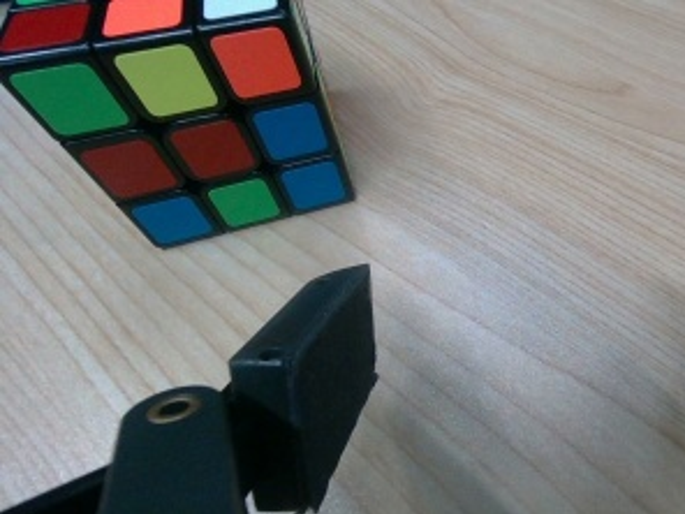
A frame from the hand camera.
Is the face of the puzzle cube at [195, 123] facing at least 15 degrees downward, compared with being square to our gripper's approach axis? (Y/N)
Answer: Y
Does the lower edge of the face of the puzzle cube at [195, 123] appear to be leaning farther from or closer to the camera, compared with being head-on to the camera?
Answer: farther
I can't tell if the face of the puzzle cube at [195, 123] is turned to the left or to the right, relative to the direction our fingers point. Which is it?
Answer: right
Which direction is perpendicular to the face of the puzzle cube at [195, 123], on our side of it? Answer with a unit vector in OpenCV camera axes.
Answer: x=0.14, y=0.76, z=-0.64
